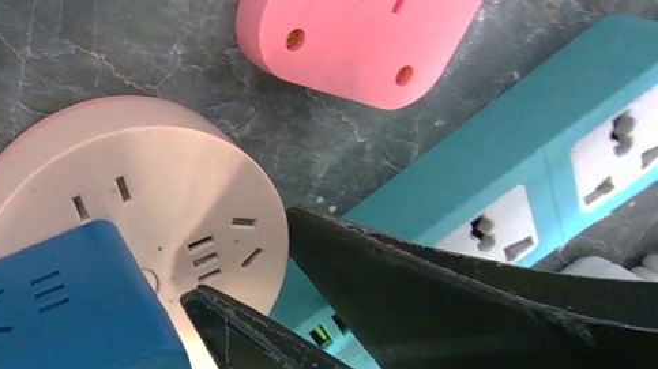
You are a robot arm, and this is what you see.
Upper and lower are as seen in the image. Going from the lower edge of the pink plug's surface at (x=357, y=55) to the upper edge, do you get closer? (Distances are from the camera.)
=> yes
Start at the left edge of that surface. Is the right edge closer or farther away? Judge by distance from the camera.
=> farther away
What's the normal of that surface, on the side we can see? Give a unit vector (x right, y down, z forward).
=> x=0.52, y=0.42, z=-0.75
